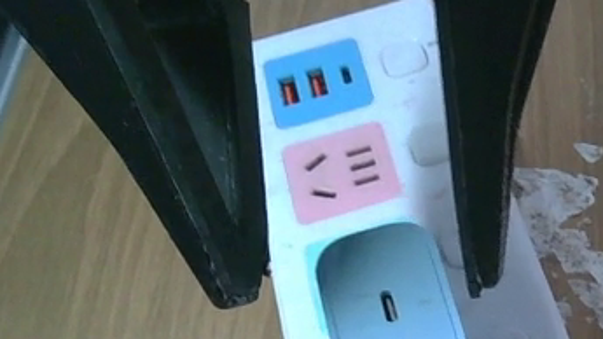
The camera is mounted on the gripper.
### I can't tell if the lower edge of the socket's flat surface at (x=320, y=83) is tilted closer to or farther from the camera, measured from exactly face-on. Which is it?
Closer to the camera

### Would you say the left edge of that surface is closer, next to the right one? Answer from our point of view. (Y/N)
N

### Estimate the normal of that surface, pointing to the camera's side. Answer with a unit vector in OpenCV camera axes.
(-0.35, -0.64, -0.69)

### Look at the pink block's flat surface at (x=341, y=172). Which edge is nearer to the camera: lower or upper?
The lower edge

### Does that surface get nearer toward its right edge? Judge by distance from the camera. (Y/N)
Y

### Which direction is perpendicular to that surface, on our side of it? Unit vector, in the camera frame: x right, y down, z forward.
(-0.34, -0.65, -0.68)

